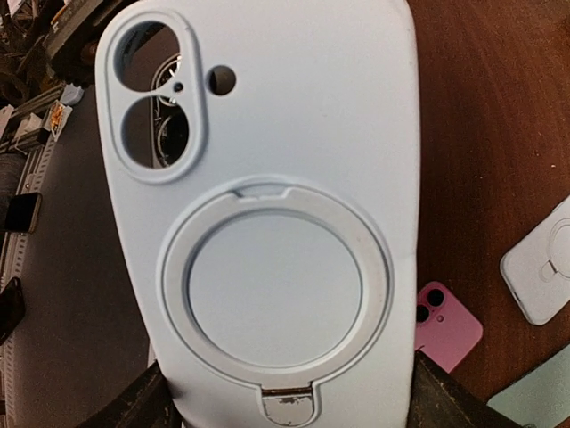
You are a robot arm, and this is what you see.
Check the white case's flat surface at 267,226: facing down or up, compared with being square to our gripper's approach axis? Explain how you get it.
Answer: Normal (right, down, forward): [-0.01, 0.18, -0.98]
Fingers: [0.02, -0.41, 0.91]
Result: up
